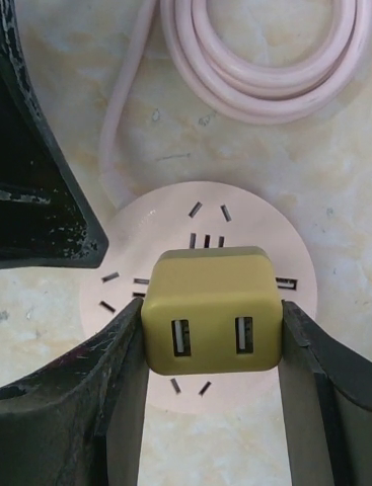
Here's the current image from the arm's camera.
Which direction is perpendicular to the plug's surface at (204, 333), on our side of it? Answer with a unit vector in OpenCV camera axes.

x=-0.09, y=0.13, z=-0.99

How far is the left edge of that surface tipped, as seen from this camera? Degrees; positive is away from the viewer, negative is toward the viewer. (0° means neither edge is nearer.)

3

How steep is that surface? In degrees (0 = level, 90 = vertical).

4°

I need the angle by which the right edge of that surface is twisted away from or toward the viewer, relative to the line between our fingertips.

0°

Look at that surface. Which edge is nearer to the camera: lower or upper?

the upper edge

